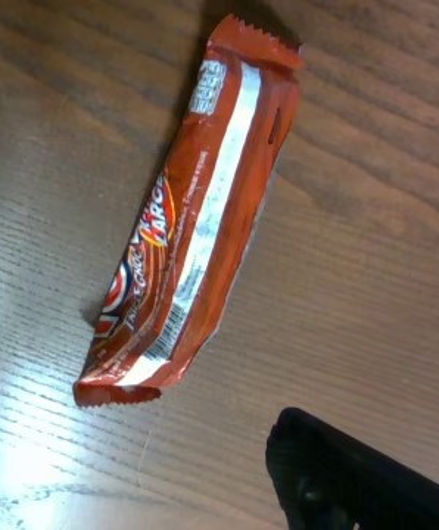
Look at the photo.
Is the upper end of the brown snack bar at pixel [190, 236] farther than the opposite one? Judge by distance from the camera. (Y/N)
N
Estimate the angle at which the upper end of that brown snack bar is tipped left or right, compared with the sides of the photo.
right by 22°
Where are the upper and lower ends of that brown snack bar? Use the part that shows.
[274, 25] and [116, 421]
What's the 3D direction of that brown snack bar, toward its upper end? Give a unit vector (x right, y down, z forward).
(0.37, -0.91, -0.17)
